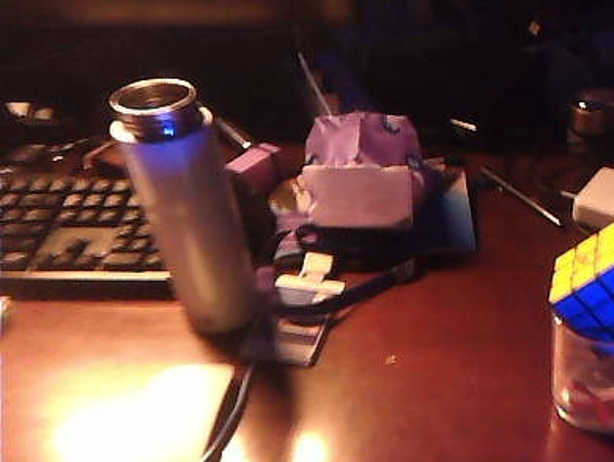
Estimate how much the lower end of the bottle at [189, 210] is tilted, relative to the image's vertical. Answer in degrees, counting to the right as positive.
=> 20
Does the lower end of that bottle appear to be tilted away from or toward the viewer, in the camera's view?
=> away from the viewer
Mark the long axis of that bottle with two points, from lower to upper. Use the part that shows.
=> [232, 329] and [143, 80]
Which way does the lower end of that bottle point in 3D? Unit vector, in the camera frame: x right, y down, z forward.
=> (0.17, 0.83, 0.54)
